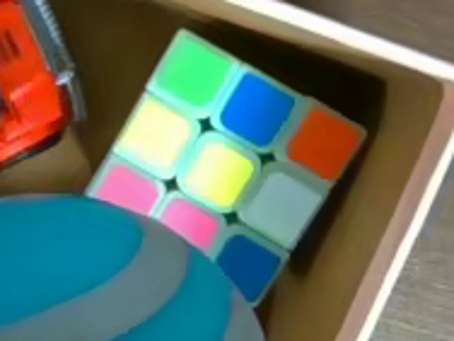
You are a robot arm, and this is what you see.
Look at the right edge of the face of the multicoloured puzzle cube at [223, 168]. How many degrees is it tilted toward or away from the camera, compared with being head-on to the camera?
2 degrees away from the camera.

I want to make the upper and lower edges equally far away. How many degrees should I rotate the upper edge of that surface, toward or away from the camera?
Turn it 8 degrees away from the camera.

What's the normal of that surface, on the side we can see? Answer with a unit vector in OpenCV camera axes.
x=0.05, y=0.14, z=-0.99

